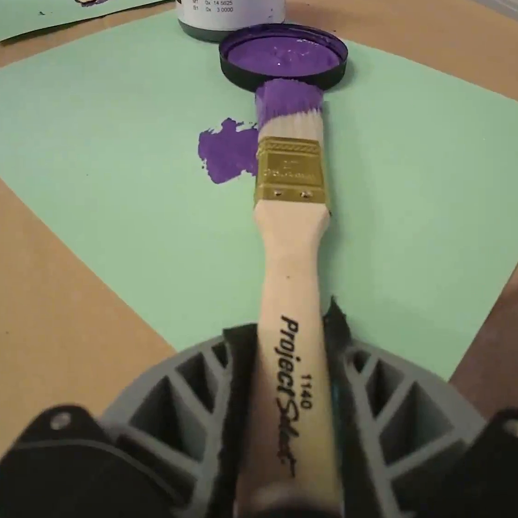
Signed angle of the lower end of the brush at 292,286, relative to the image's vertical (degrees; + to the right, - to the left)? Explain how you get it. Ends: lower 295,512; upper 289,79
Result: 1
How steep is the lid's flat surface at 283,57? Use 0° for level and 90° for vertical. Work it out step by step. Normal (right, down, forward): [-0.04, -0.62, -0.78]
Up: [0.00, -0.65, -0.76]
Result: 3 deg
